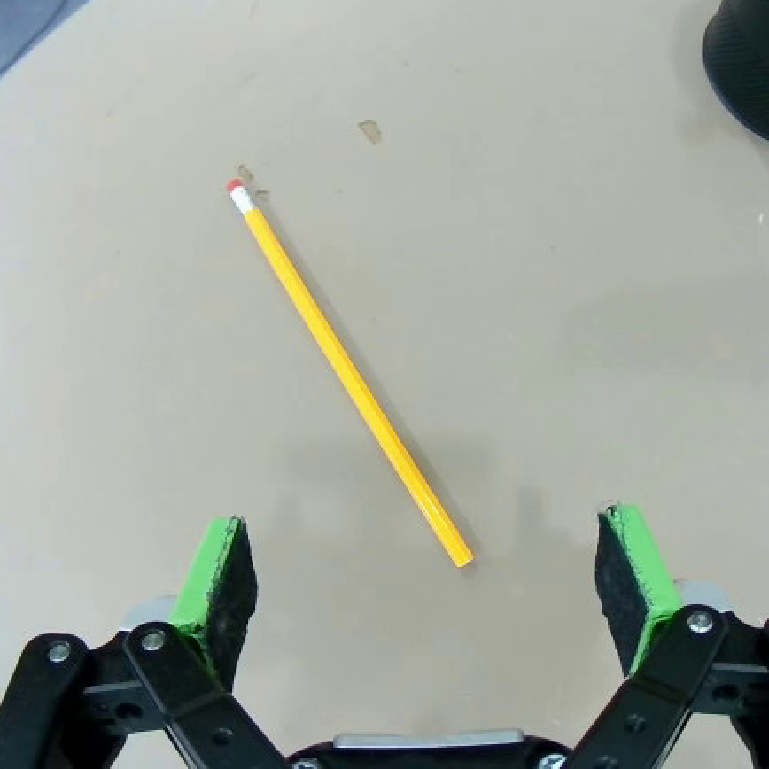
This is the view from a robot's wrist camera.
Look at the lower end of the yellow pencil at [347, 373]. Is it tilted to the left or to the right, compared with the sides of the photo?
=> Right
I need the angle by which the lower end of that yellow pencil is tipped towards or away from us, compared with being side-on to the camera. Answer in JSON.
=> {"direction": "towards", "degrees": 12}
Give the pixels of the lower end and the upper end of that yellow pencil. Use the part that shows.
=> [466, 564] and [232, 180]
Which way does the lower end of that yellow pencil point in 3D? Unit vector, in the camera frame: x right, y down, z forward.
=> (0.52, 0.84, -0.14)
